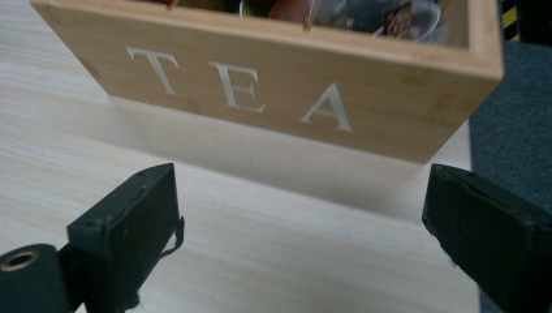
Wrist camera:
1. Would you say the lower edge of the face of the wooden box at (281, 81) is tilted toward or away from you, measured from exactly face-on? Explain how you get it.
Normal (right, down, forward): (-0.29, 0.84, -0.46)
Result: Away from me.
